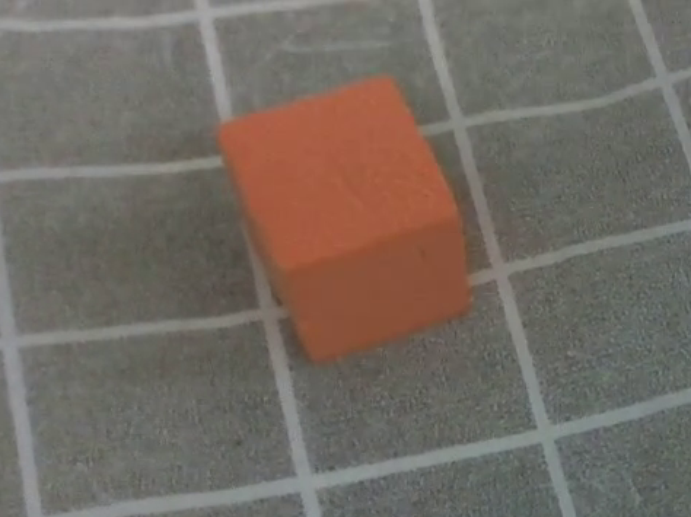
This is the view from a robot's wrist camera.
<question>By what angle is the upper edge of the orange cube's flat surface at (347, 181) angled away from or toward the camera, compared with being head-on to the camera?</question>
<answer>35° away.</answer>
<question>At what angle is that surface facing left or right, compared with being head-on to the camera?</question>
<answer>5° left.</answer>
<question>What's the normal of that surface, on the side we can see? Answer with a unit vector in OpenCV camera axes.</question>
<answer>(-0.08, -0.52, -0.85)</answer>
